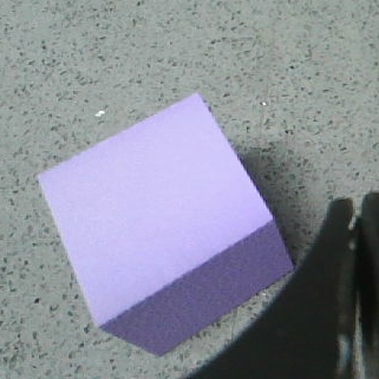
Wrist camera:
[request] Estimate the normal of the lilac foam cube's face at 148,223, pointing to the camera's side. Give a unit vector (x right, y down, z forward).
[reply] (-0.25, -0.38, -0.89)
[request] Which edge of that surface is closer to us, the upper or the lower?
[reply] Lower
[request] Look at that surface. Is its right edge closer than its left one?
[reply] Yes
